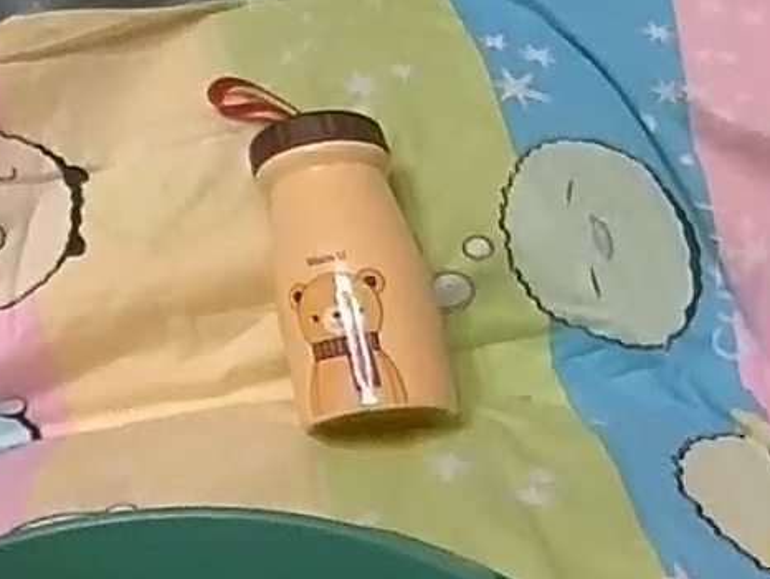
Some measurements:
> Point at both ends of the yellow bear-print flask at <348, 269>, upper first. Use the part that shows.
<309, 106> and <379, 435>
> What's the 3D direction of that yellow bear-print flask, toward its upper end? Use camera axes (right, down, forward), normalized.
[-0.16, -0.93, 0.34]
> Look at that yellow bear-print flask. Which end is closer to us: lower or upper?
The lower end
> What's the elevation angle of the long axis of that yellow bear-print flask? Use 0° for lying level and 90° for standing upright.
52°
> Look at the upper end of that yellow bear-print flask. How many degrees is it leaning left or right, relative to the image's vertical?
Left by 12°
